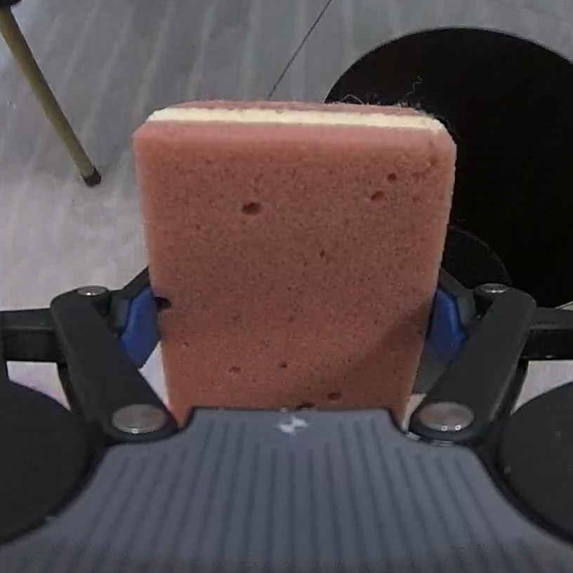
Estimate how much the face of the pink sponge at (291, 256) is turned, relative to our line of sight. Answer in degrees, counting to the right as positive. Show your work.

Normal (right, down, forward): (-0.02, 0.56, -0.83)
Result: -1

